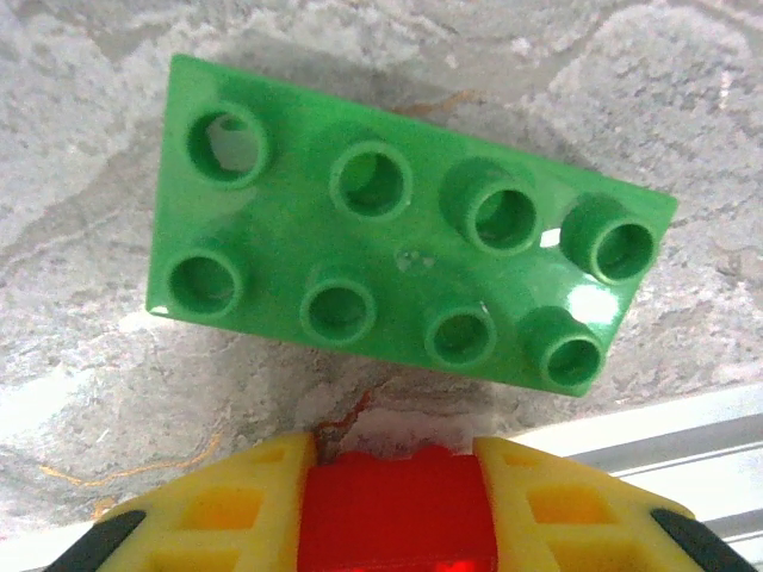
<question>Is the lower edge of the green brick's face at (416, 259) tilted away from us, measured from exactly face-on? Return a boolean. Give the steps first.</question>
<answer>Normal (right, down, forward): (0.08, 0.33, -0.94)
Result: true</answer>
